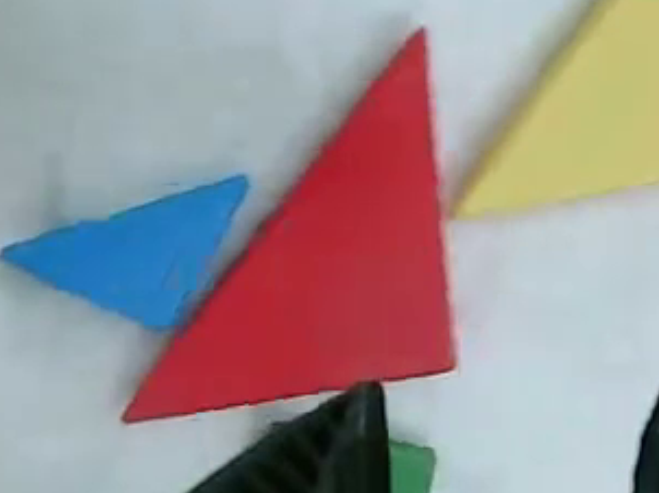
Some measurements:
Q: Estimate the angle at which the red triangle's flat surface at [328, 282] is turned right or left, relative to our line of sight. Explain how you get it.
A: Normal (right, down, forward): x=0.01, y=0.18, z=-0.98
Result: 0°
